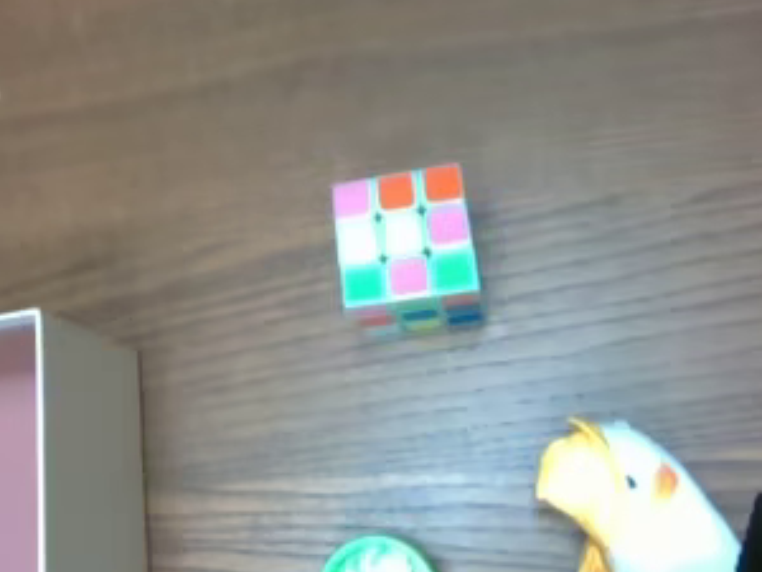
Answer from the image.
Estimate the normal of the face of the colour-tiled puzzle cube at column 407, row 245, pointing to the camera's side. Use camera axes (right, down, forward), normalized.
[-0.16, -0.26, -0.95]
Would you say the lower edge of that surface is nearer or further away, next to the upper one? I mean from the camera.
nearer
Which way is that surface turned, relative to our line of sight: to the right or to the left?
left
